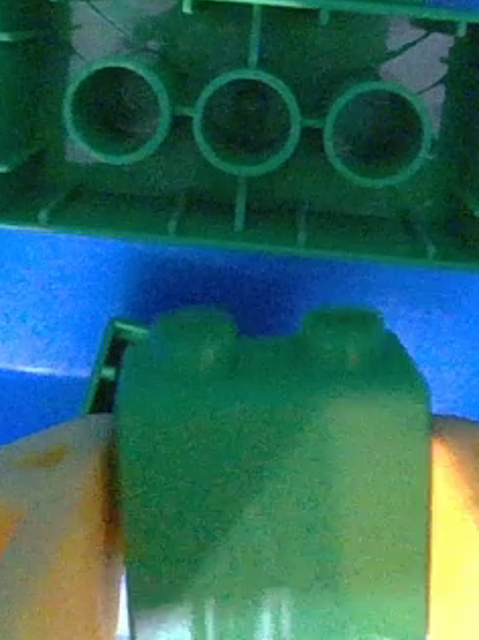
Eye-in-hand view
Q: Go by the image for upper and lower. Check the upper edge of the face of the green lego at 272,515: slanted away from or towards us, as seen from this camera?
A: Towards us
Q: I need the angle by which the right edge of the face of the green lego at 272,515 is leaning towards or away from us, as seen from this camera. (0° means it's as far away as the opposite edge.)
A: 3° away from us
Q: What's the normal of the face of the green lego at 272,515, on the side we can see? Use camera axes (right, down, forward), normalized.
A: (0.00, 0.32, -0.95)
